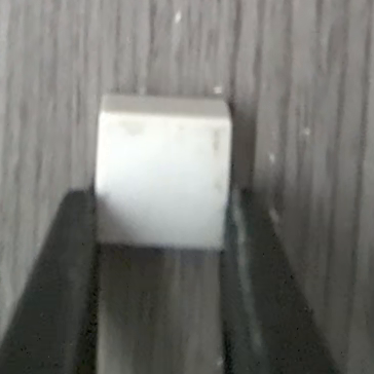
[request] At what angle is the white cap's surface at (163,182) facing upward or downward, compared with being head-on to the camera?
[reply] 24° down
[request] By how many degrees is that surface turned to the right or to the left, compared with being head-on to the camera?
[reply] 2° left
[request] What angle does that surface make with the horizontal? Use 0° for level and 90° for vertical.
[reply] 4°
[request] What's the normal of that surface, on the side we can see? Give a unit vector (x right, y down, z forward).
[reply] [-0.01, 0.40, -0.91]
